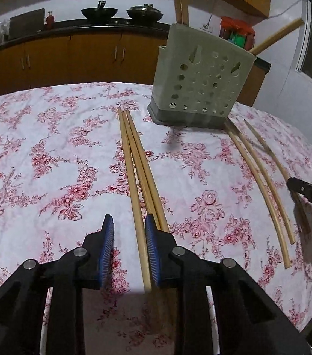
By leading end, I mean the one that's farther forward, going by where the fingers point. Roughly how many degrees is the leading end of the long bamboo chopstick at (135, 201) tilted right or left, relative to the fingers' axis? 8 degrees left
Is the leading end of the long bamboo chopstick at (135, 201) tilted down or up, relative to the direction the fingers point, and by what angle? 37 degrees up
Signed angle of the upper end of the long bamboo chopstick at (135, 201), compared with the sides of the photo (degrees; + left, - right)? 9
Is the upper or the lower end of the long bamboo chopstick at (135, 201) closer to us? Lower
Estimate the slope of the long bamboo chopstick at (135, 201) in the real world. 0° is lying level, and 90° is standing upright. 0 degrees
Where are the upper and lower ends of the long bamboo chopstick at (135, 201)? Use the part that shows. (120, 108) and (149, 292)
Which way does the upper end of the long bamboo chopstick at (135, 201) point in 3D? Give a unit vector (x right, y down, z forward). x=-0.21, y=-0.78, z=0.58
